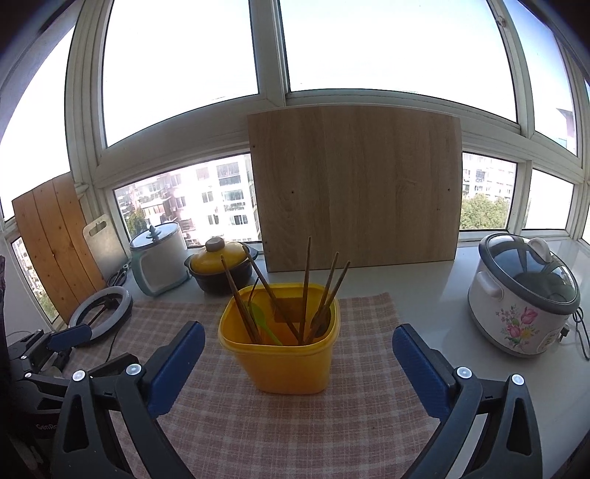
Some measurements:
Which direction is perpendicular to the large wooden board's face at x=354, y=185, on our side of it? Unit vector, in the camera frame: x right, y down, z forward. [-0.07, 0.32, -0.94]
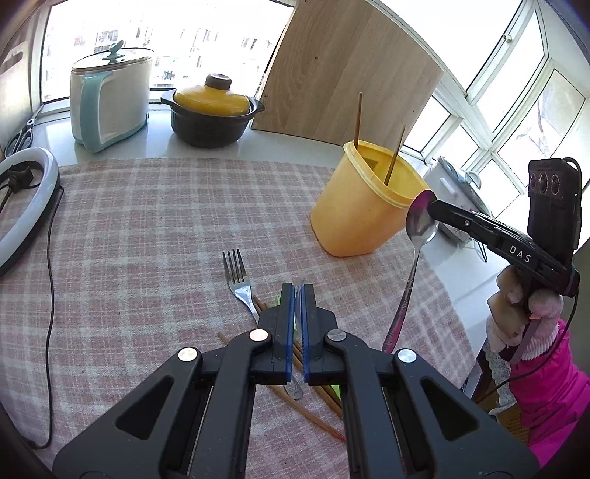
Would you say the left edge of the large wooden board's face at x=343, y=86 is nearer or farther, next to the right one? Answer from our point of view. Nearer.
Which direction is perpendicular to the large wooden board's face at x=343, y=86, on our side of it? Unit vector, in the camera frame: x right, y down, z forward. [0.40, 0.74, -0.54]
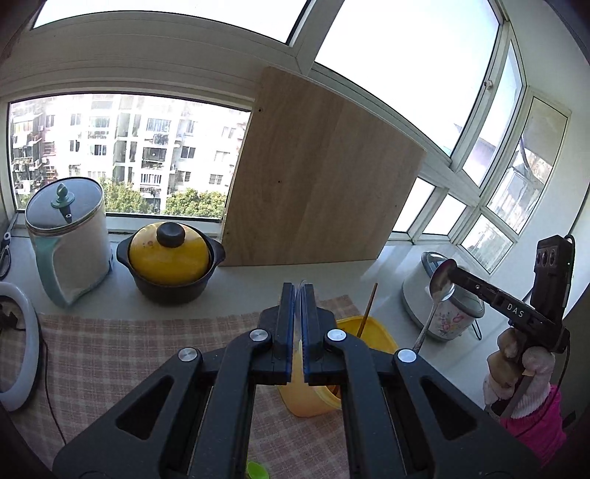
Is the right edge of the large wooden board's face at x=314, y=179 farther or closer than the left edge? Farther.
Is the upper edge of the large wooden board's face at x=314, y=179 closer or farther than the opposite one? Closer.
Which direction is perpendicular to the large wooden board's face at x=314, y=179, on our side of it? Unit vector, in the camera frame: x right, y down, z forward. [0.45, 0.54, -0.71]
